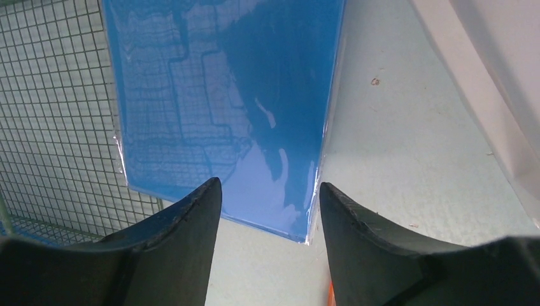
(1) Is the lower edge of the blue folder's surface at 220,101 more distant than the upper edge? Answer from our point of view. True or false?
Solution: True
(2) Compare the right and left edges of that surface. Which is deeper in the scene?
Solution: The left edge
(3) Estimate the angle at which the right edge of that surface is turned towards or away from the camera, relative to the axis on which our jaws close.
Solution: Towards the camera by 20 degrees
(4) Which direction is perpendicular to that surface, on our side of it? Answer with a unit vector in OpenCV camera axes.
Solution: [-0.35, 0.31, -0.88]
